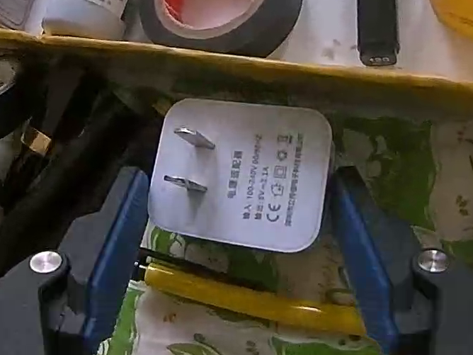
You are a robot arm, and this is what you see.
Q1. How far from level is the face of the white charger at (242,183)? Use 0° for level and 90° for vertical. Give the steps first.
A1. Normal (right, down, forward): [-0.25, -0.07, -0.96]
Up: [-0.29, -0.11, -0.95]
Result: 3 deg

